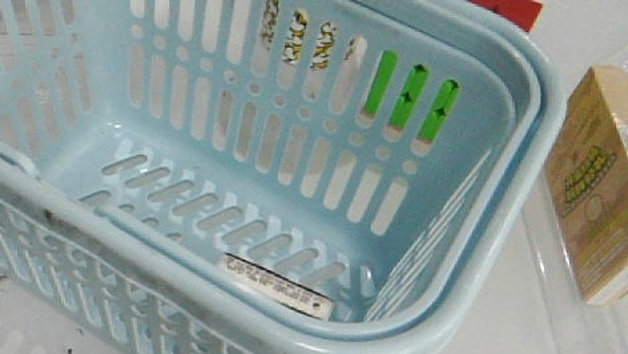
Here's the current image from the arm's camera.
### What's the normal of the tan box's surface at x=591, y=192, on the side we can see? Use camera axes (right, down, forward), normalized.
[-0.97, -0.11, -0.22]

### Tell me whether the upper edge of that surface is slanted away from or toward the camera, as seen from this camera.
Away from the camera

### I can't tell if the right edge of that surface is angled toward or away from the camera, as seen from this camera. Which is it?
Toward the camera

